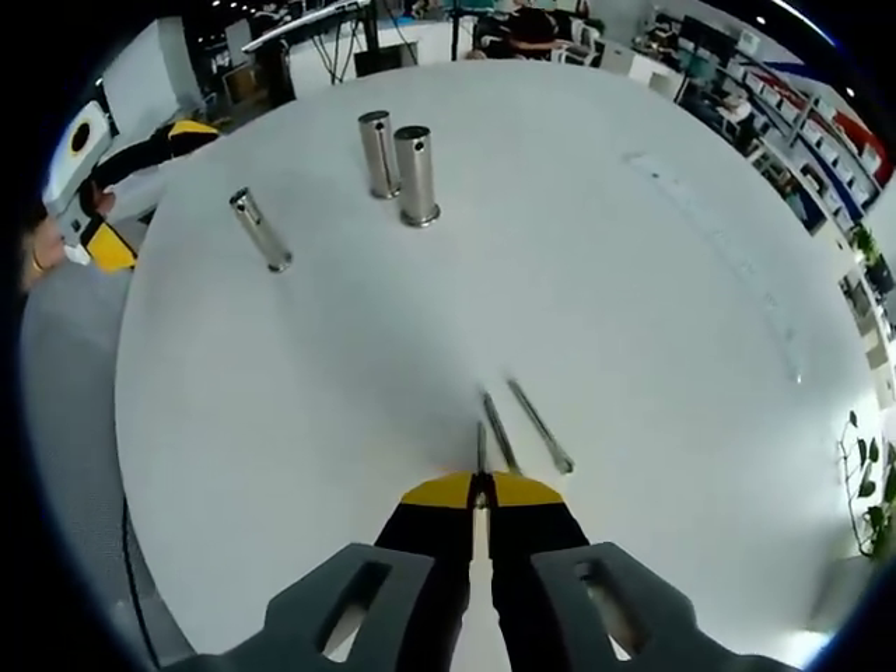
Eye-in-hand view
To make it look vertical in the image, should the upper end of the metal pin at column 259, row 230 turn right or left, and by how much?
turn it right by 33°
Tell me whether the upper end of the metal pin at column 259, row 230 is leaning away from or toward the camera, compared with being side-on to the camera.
toward
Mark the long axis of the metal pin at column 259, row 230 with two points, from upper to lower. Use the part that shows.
column 236, row 193 and column 285, row 268
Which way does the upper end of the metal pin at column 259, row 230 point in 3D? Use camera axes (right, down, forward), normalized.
x=-0.01, y=-0.40, z=-0.92
